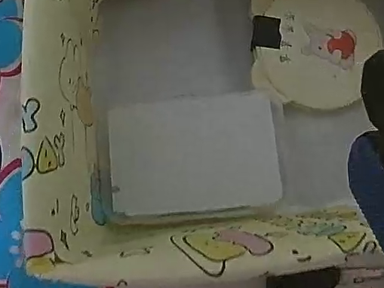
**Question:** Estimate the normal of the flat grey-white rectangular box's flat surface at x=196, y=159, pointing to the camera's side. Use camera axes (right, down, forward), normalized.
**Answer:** [-0.01, -0.15, -0.99]

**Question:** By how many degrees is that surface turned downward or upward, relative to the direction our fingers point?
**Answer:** Up by 41°

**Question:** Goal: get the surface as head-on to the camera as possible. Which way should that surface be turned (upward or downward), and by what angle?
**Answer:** Turn it down by 6°

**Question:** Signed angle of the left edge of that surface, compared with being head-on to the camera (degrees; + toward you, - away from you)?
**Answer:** 0

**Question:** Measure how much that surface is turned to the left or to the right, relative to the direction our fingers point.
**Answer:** Left by 5°

